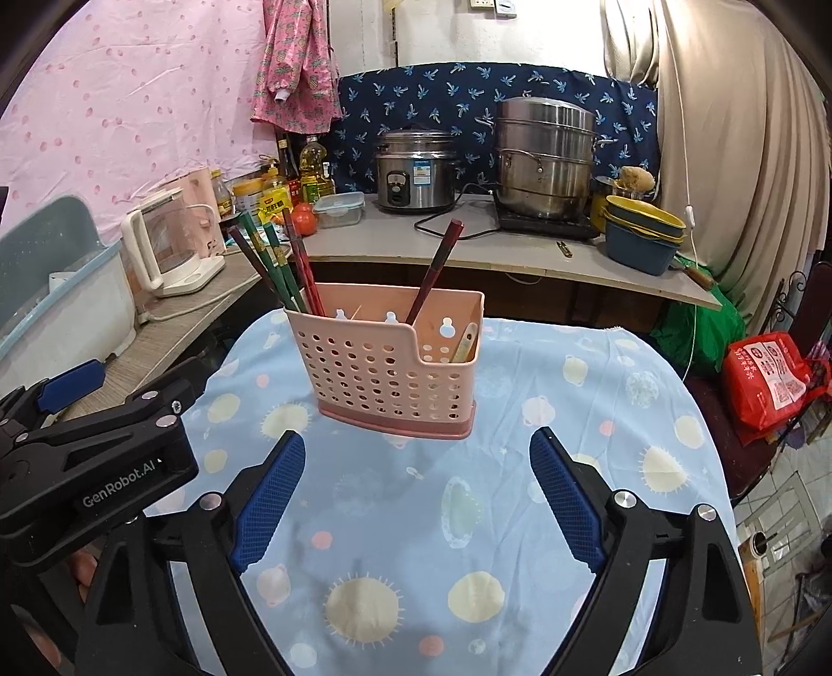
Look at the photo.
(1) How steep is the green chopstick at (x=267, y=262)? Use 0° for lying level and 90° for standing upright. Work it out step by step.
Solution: Ends: upper (x=242, y=212); lower (x=295, y=312)
Axis, lower to upper (right, down, forward): x=-0.24, y=-0.72, z=-0.65
Up: x=-0.06, y=-0.79, z=-0.61
Result: 79 deg
